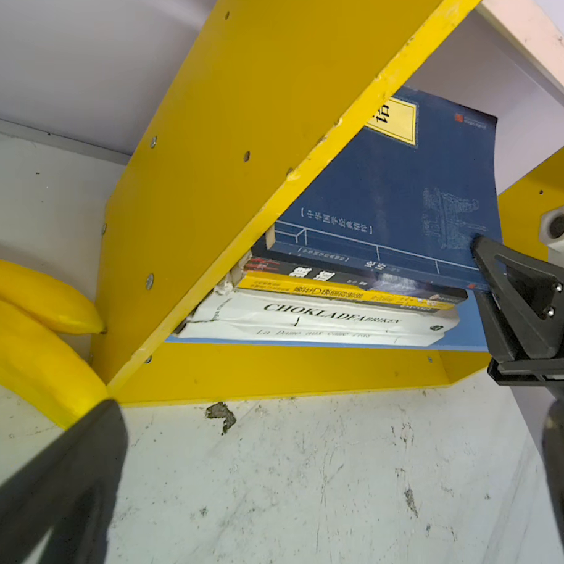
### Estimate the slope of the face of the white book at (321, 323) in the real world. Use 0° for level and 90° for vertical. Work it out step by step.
Normal (right, down, forward): x=0.17, y=0.87, z=-0.46
Up: x=0.53, y=-0.47, z=-0.70
Result: 90 degrees

